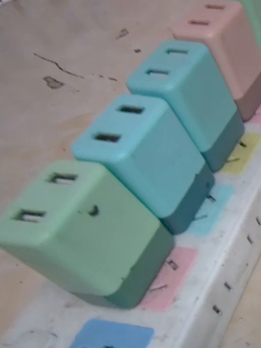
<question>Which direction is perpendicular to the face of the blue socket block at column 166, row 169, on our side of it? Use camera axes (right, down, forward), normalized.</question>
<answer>(0.68, 0.04, -0.73)</answer>
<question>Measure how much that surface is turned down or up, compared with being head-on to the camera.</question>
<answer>3° down</answer>
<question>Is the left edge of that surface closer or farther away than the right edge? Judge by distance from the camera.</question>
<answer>Closer</answer>
